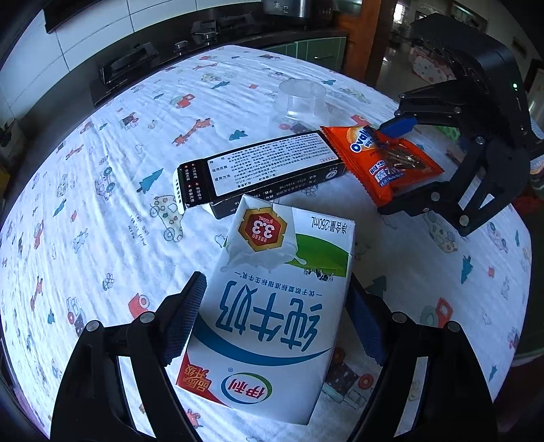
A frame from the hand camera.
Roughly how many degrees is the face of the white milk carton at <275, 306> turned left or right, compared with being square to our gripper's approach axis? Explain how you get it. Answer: Normal (right, down, forward): x=-0.01, y=-0.48, z=-0.88
Fingers: x=0.00, y=-0.27, z=0.96
Result: left by 1 degree
